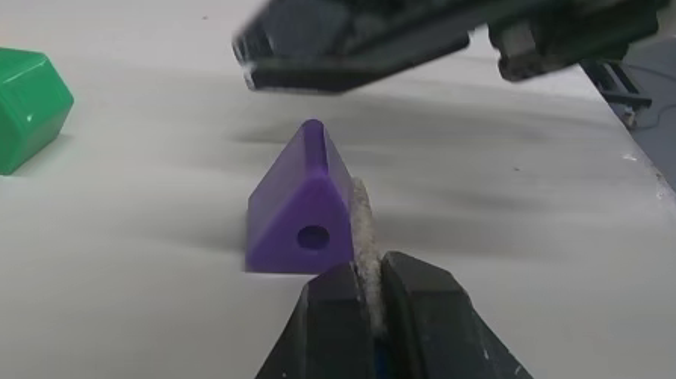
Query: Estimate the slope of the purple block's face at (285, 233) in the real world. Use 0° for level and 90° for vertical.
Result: 89°
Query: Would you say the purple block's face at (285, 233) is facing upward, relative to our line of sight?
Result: no
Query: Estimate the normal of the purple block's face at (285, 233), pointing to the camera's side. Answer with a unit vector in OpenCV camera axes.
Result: (-0.03, 0.52, -0.86)
